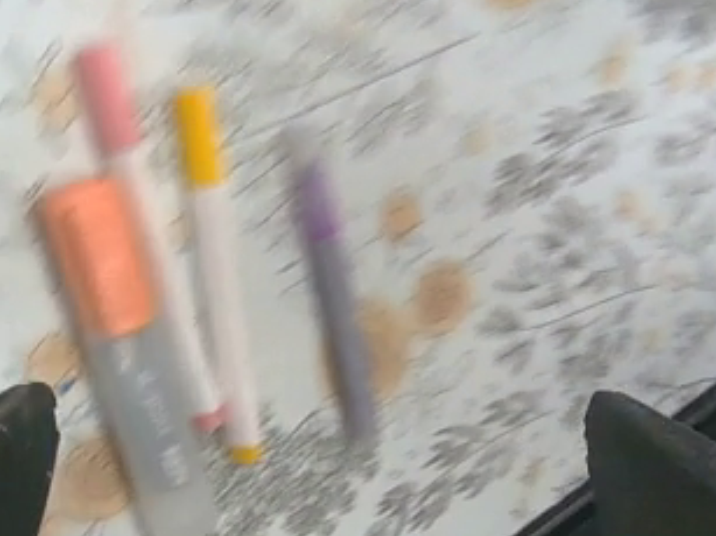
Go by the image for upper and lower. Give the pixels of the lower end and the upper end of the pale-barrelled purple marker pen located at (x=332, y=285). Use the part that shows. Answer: (x=366, y=445) and (x=297, y=125)
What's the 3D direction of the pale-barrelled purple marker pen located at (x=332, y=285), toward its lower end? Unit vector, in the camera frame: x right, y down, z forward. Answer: (0.20, 0.96, 0.21)
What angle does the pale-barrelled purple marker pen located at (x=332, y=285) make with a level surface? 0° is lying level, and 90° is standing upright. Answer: 0 deg
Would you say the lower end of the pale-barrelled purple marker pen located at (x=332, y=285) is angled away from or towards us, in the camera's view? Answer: Away from us
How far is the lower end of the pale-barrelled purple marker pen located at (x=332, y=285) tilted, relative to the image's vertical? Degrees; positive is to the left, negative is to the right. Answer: -12
